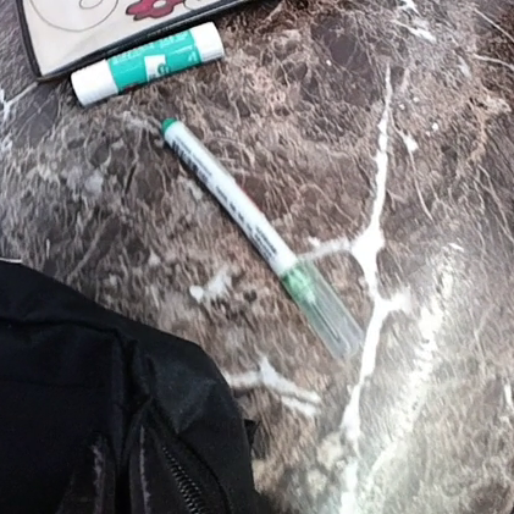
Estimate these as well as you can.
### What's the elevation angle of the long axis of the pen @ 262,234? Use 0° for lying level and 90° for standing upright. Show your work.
Ends: upper 164,121; lower 354,354
Axis, lower to upper (right, down, forward): x=-0.62, y=-0.77, z=0.16
Up: x=-0.02, y=-0.27, z=-0.96
Result: 4°

